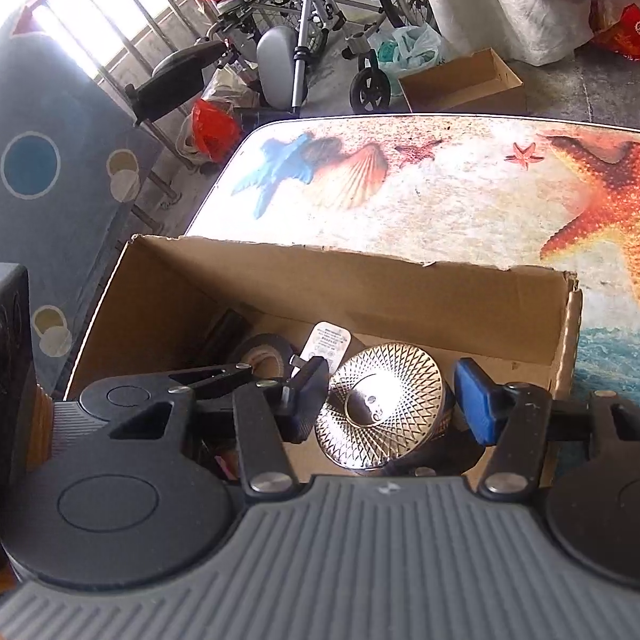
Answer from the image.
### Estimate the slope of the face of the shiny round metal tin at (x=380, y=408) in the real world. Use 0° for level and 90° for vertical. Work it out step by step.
Normal (right, down, forward): (-0.54, -0.36, -0.76)
Up: (-0.48, -0.37, -0.79)
Result: 4 degrees

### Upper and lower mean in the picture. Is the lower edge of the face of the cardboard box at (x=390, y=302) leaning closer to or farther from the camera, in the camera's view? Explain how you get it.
Normal (right, down, forward): (-0.36, 0.89, -0.27)
Result: farther

